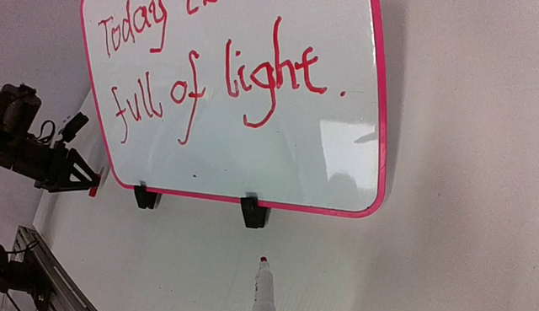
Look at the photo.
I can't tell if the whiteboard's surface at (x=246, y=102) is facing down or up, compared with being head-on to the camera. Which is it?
down
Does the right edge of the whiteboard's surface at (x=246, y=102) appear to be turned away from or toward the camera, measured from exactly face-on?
toward the camera
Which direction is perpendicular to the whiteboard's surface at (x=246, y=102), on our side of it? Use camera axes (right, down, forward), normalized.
x=-0.43, y=0.32, z=-0.85
